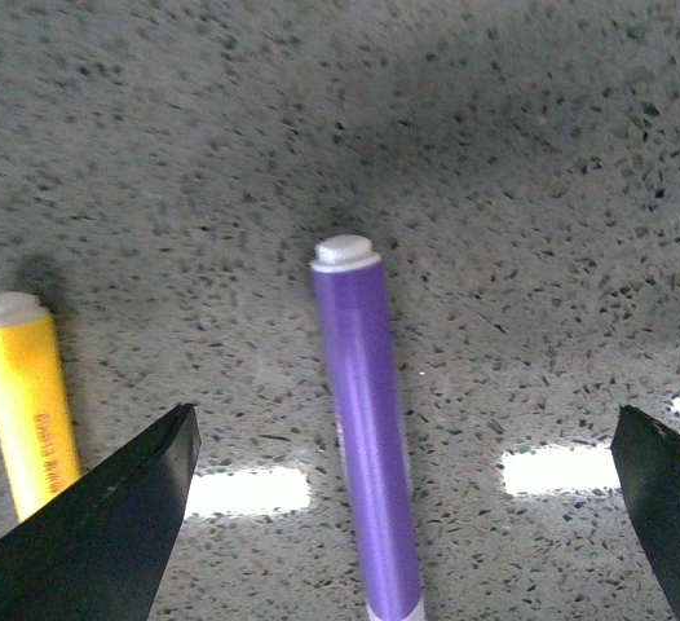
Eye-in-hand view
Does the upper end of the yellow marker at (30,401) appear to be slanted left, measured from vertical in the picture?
yep

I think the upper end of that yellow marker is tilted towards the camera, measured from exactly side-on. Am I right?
yep

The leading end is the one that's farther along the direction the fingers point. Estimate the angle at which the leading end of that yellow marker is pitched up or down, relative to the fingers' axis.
74° up

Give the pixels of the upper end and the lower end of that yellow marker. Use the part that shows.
(12,292) and (48,512)

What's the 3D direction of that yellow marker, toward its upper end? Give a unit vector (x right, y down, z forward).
x=-0.01, y=-0.98, z=-0.22

